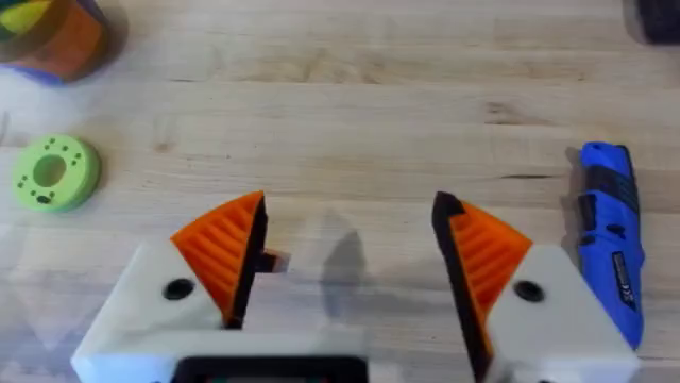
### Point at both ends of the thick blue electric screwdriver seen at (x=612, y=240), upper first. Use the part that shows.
(x=603, y=140) and (x=622, y=347)

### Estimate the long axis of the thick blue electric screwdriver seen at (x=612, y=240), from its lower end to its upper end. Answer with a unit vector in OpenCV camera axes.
x=0.12, y=-0.95, z=0.29

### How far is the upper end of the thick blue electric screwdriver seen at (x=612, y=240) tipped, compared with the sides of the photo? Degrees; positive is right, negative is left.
-5

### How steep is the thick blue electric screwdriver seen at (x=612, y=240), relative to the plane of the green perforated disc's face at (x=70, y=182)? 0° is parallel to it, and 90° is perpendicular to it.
3°

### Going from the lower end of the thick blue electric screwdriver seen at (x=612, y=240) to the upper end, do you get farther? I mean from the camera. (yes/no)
Yes

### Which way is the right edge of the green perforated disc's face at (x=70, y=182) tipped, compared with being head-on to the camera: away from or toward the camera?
Toward

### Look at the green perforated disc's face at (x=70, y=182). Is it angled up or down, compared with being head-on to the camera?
Up

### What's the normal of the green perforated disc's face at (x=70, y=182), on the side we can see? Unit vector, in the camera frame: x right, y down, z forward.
x=-0.08, y=-0.24, z=-0.97

